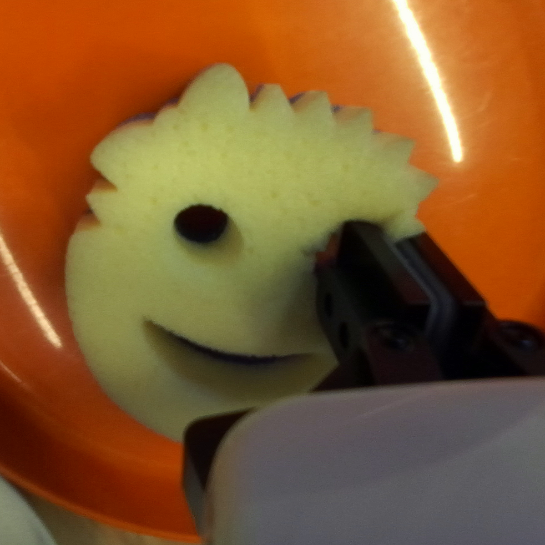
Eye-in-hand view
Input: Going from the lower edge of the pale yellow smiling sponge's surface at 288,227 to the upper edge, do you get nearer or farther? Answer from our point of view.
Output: Nearer.
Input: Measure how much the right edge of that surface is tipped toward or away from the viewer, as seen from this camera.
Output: 8 degrees away.
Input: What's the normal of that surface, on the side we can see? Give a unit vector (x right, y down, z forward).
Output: [0.10, 0.41, -0.91]
